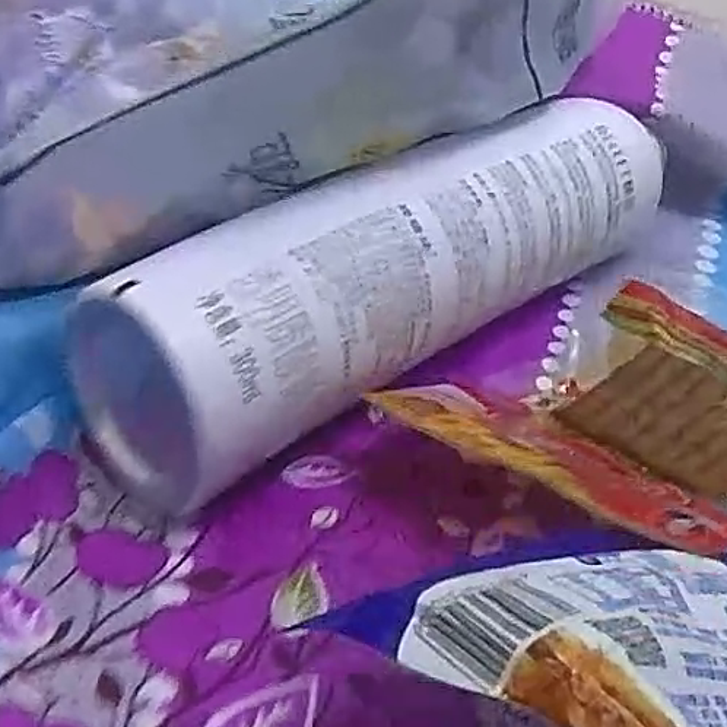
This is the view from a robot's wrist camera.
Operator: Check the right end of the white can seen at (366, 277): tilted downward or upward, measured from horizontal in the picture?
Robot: up
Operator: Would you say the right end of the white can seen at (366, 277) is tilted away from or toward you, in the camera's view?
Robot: away
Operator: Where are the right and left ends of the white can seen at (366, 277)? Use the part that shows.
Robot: (654, 138) and (96, 445)
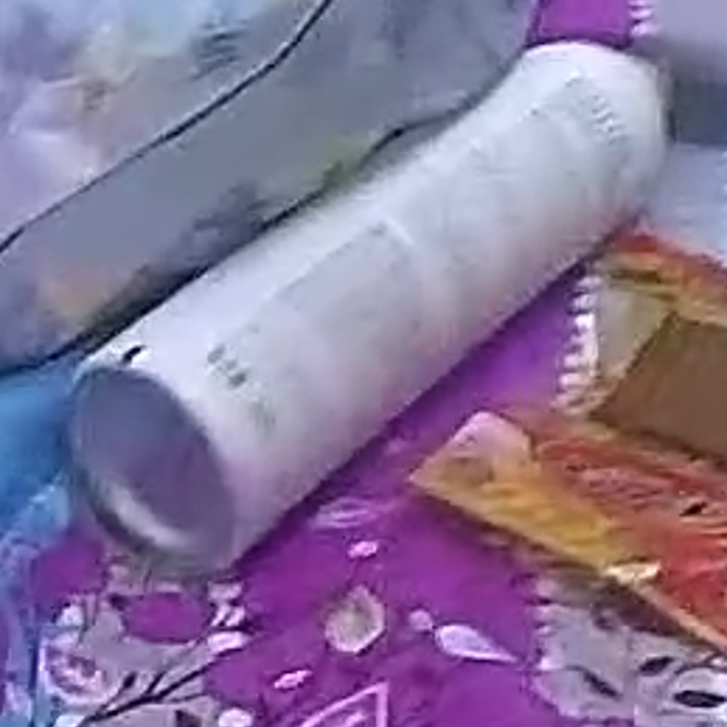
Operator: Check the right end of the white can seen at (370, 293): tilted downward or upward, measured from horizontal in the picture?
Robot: up
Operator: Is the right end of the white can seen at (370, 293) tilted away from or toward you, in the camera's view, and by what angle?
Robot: 40° away
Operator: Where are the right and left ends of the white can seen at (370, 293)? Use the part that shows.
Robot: (652, 75) and (98, 520)
